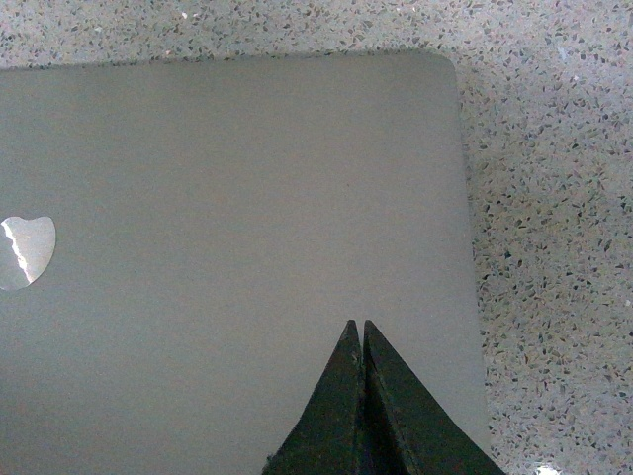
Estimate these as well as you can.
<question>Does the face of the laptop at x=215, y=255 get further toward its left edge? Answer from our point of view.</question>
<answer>Yes.</answer>
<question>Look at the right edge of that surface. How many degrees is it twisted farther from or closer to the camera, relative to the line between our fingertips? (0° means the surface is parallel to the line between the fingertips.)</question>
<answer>Closer by 8°.</answer>
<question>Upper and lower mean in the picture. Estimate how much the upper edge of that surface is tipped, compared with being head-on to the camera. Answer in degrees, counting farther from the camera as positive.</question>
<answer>4</answer>
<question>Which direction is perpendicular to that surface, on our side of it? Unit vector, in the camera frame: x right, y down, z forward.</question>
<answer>[-0.14, -0.11, -0.98]</answer>
